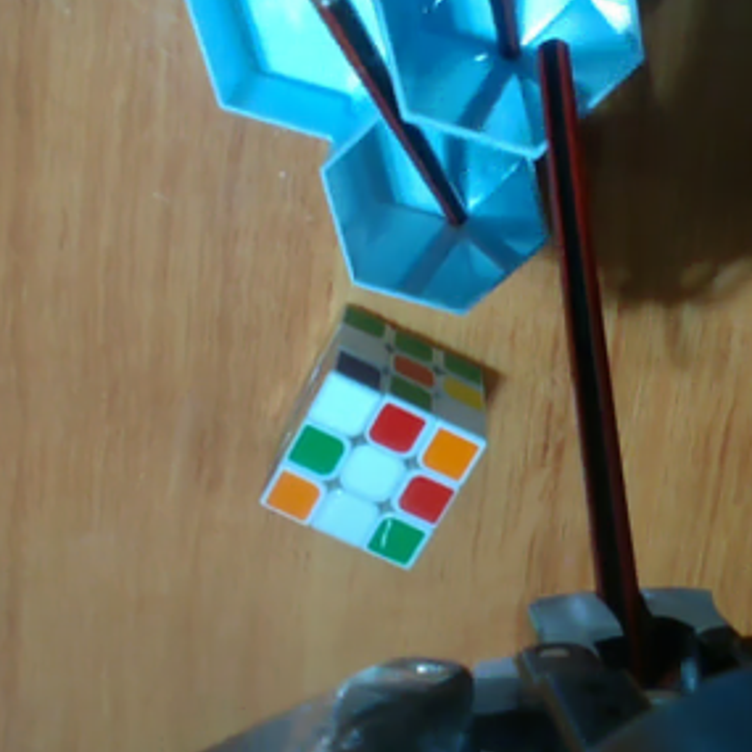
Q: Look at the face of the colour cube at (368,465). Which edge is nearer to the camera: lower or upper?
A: Upper.
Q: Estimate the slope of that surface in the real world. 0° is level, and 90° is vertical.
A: 0°.
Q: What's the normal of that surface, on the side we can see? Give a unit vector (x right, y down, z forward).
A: [-0.06, 0.43, -0.90]
